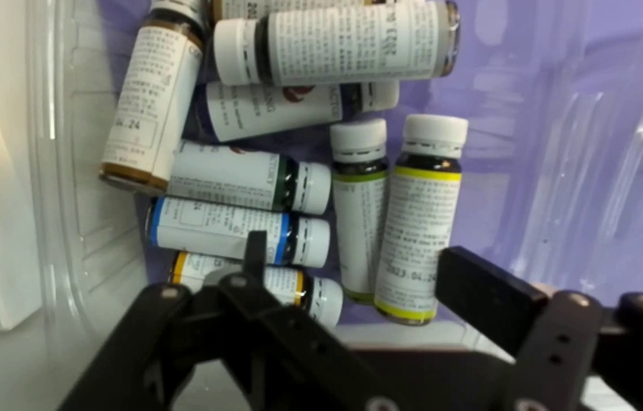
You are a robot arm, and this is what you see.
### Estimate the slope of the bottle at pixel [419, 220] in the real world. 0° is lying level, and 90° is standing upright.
6°

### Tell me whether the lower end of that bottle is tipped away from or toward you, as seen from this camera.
Away from me

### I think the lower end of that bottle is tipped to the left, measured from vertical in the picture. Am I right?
Yes

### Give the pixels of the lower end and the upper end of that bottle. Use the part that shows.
[400, 323] and [438, 115]

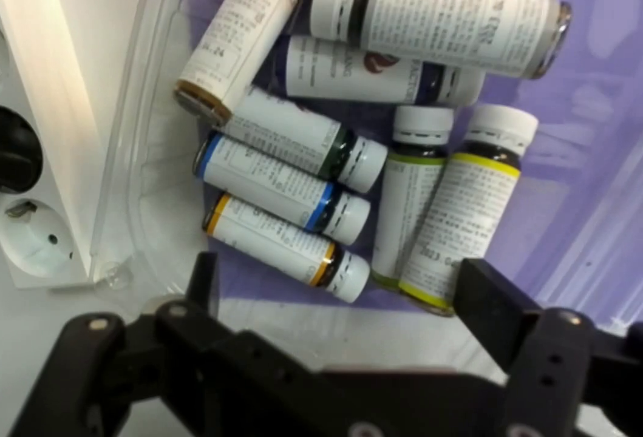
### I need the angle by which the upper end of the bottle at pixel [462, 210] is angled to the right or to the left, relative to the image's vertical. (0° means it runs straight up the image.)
To the right by 27°

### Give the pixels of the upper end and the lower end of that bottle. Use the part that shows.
[514, 108] and [416, 303]

